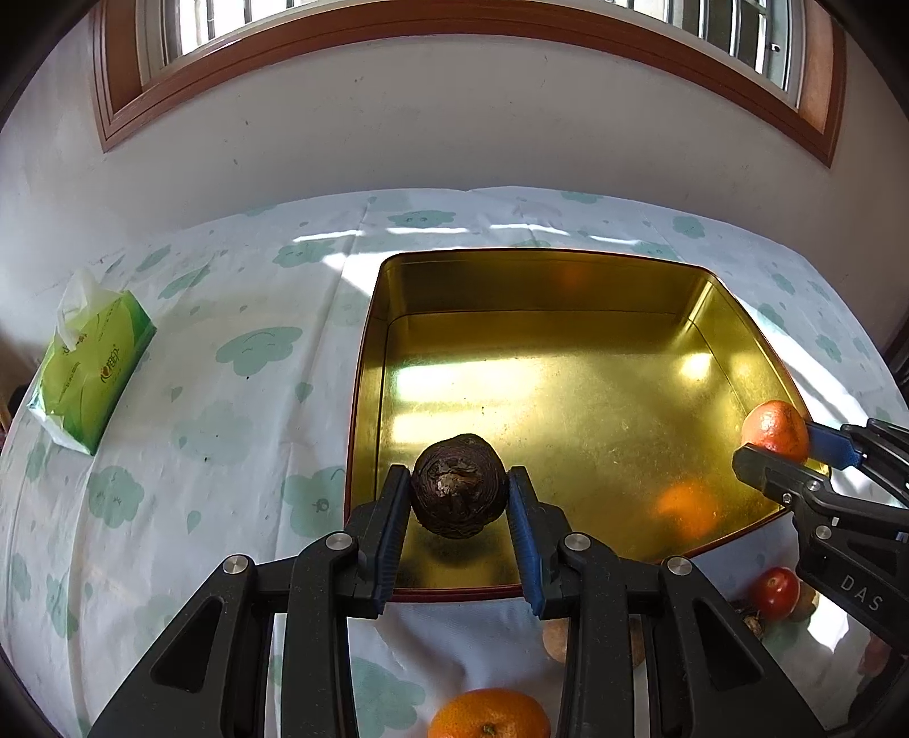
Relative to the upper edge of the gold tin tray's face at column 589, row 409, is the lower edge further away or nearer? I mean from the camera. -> Nearer
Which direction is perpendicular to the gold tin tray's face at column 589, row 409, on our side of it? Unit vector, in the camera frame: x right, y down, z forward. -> [0.00, -0.64, -0.77]
